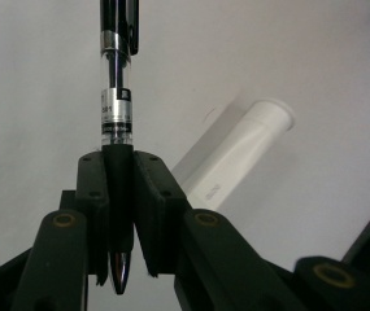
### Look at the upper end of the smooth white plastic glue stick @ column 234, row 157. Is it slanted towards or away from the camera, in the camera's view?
away

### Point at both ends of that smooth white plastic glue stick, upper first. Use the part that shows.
column 283, row 103 and column 191, row 205

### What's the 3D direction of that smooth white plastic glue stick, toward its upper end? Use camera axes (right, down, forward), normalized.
x=0.63, y=-0.70, z=0.35

